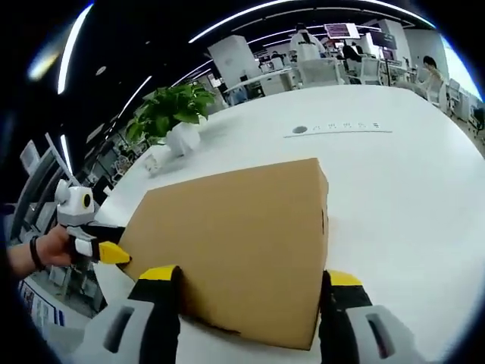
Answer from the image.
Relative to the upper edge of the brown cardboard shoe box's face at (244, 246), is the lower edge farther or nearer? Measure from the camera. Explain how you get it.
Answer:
Normal (right, down, forward): x=-0.40, y=-0.70, z=-0.59
Result: nearer
